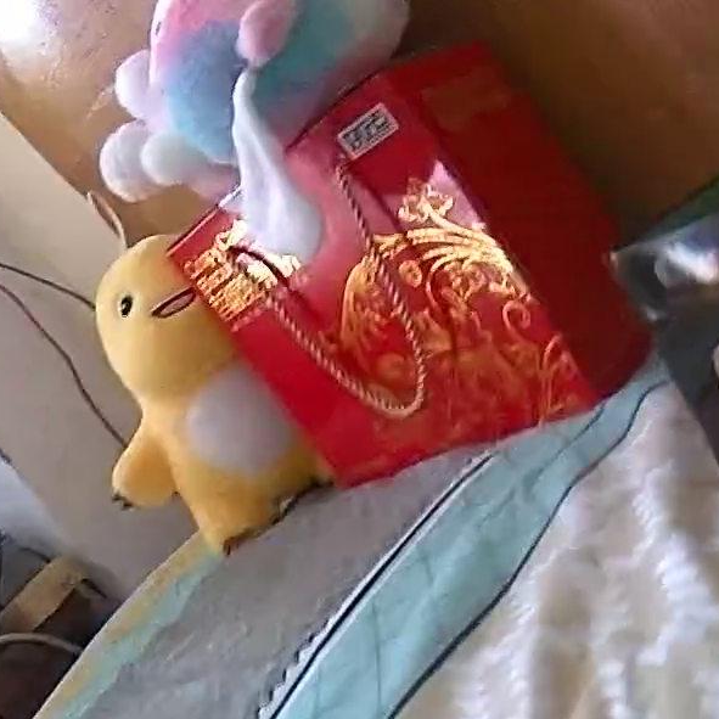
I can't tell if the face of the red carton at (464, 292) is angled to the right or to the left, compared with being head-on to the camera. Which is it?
To the left
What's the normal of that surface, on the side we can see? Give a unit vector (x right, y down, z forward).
[-0.56, 0.47, -0.69]
